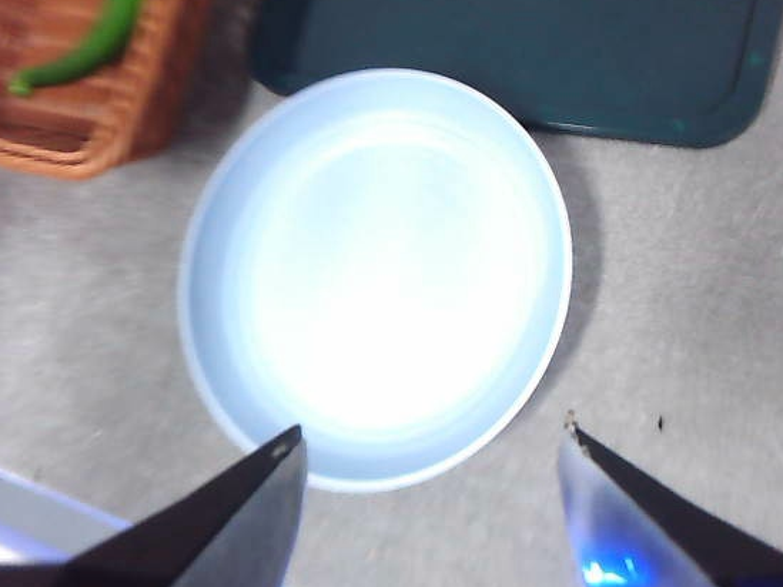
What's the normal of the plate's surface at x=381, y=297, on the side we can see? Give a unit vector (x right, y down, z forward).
[-0.38, -0.16, -0.91]
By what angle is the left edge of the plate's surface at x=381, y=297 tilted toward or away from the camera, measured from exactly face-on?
Away from the camera by 24°
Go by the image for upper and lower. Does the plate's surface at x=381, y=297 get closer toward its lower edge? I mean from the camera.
Yes
